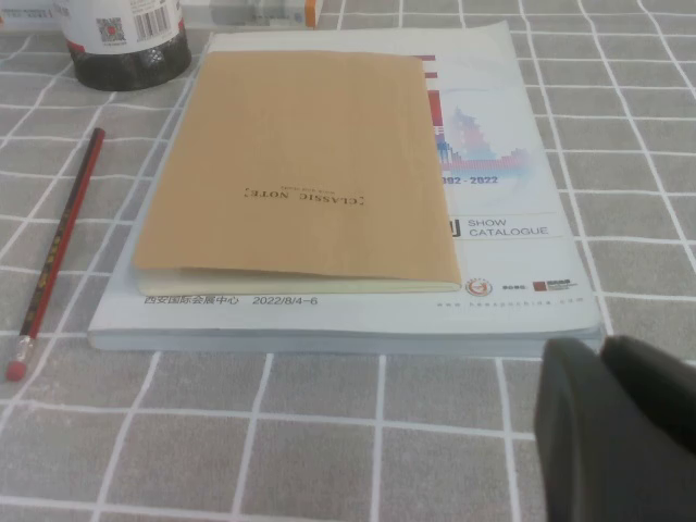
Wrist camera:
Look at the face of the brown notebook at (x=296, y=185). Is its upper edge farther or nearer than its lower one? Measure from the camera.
Farther
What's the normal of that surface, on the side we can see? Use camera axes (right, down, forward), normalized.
x=0.06, y=-0.73, z=-0.68
